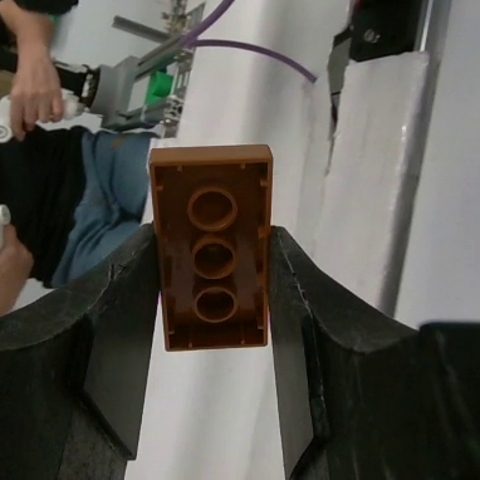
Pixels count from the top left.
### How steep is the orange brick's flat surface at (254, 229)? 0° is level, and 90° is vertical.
76°

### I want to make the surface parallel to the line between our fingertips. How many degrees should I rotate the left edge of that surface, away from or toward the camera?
Turn it 6° away from the camera

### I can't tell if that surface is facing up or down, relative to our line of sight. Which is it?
Down

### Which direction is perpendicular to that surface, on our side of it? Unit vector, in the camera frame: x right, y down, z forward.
[0.10, 0.52, -0.85]

